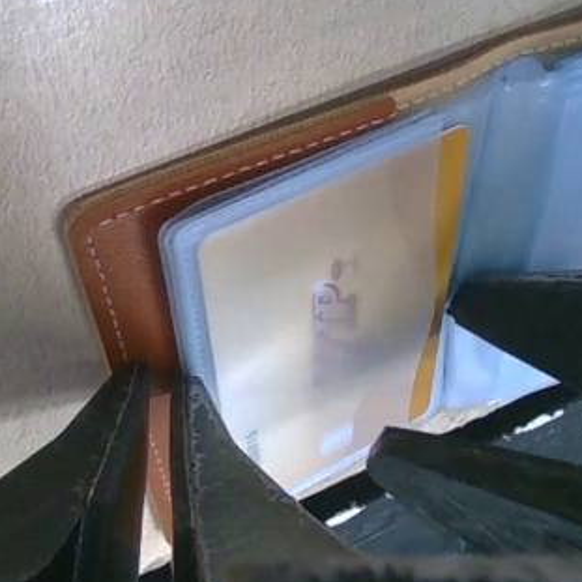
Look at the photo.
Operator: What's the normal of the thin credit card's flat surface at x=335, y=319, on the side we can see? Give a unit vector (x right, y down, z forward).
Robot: (0.50, 0.58, -0.64)
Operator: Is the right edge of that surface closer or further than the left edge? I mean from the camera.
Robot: further
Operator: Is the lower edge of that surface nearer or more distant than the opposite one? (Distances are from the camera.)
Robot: more distant
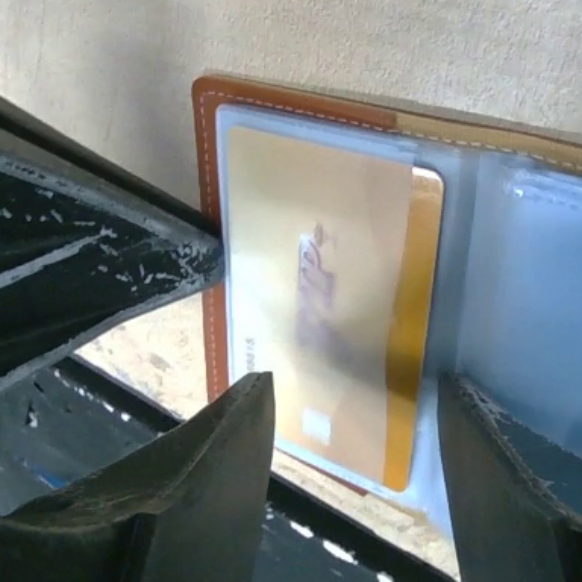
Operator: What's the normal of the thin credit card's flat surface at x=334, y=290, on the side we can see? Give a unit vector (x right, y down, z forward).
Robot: (-0.59, 0.37, -0.72)
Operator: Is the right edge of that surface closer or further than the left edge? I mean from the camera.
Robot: closer
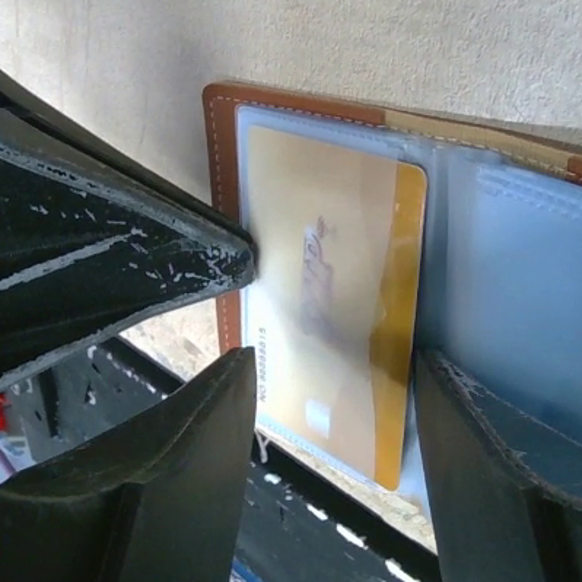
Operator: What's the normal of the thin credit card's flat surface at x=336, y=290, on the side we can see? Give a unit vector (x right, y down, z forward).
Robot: (-0.66, 0.35, -0.66)
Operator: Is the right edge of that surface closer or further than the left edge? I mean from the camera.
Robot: closer
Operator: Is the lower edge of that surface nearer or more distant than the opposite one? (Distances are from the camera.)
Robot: more distant
